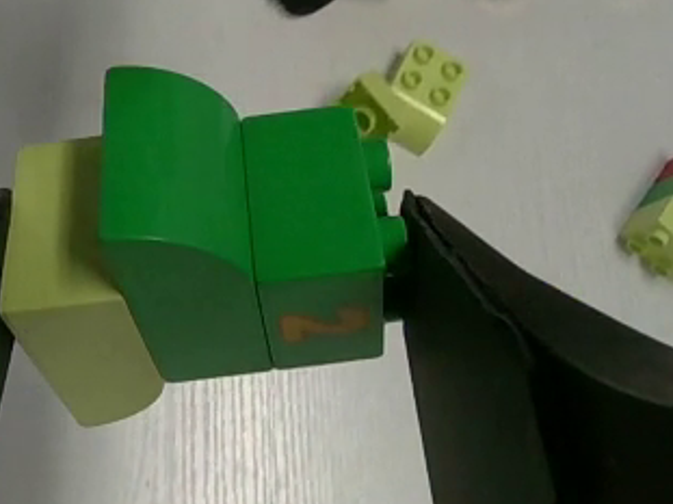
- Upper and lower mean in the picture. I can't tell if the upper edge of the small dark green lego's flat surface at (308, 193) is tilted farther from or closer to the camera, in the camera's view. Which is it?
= farther from the camera
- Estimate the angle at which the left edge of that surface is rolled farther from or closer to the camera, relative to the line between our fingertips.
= 4 deg farther from the camera
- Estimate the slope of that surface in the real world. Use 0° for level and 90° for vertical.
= 23 deg
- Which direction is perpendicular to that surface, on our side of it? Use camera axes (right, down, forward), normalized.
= x=0.02, y=-0.51, z=-0.86
